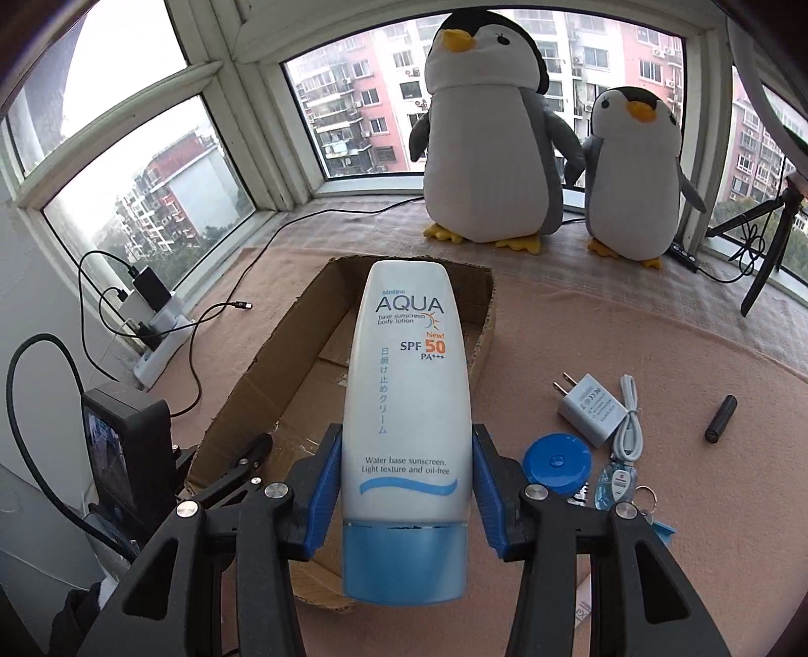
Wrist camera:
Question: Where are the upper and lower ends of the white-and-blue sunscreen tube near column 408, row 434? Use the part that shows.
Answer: column 408, row 259 and column 408, row 605

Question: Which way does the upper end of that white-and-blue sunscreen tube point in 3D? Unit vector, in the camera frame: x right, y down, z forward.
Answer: (0.00, -0.87, 0.50)

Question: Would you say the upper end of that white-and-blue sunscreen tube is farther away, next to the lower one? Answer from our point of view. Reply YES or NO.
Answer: YES

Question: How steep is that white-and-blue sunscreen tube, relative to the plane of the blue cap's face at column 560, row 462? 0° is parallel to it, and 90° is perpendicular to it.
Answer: 23°

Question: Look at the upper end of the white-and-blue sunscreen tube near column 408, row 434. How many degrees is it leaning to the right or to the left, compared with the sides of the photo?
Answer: 0°

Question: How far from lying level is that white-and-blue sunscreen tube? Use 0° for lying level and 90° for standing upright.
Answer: 11°

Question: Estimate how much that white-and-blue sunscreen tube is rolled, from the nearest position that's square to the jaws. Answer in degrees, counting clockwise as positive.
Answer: 0

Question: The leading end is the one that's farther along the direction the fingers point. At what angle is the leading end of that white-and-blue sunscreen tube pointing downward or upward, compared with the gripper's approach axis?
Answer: upward by 50°

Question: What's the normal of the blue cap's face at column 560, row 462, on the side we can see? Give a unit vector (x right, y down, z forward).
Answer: (-0.37, -0.76, -0.54)

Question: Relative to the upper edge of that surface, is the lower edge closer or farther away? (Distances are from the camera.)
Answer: closer

